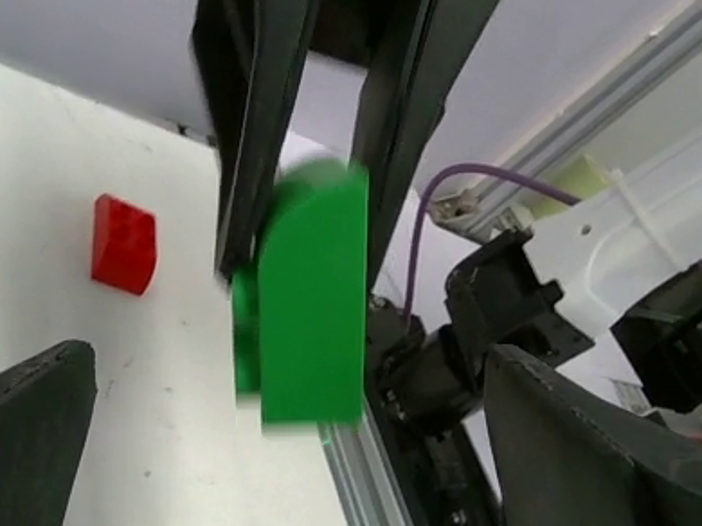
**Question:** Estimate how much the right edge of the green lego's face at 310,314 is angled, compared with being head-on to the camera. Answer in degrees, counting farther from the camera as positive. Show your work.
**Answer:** Normal (right, down, forward): (0.17, 0.29, -0.94)
Result: 7

